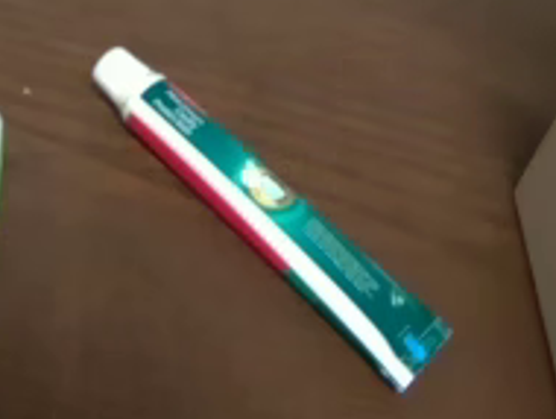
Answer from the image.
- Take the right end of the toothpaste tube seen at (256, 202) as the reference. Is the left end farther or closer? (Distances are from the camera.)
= Farther.
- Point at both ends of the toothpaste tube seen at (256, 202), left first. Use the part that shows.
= (100, 59) and (429, 361)
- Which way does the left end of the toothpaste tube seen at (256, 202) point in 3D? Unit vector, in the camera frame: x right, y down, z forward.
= x=-0.74, y=-0.65, z=0.19
